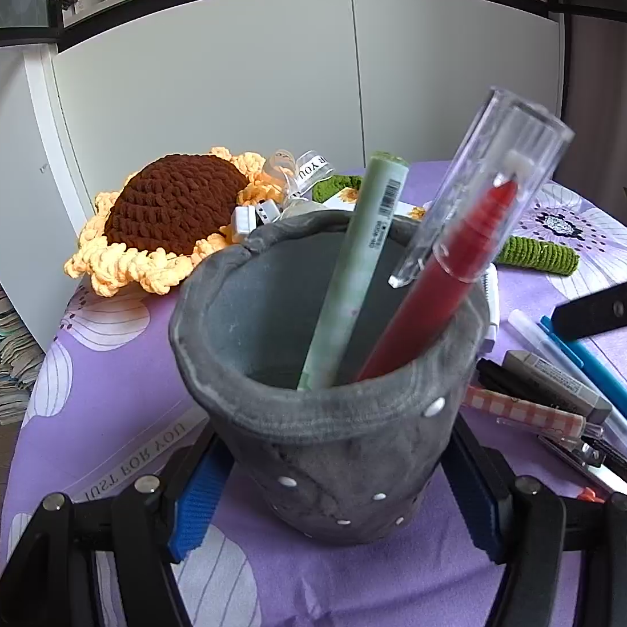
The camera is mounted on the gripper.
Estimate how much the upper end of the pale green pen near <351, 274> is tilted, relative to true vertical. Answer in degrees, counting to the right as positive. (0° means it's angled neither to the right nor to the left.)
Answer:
24
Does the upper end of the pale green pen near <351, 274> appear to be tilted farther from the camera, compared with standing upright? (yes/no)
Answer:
Yes
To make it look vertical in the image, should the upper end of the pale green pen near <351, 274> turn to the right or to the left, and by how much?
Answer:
Turn it 19 degrees left
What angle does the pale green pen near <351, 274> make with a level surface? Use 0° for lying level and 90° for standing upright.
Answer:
61 degrees
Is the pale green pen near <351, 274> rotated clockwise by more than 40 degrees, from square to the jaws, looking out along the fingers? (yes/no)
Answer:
No
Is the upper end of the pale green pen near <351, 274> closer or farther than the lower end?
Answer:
Closer
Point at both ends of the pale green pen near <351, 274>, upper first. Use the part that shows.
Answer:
<392, 155> and <310, 393>
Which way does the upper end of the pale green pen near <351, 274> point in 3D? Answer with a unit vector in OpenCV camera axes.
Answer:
[0.28, -0.88, -0.38]
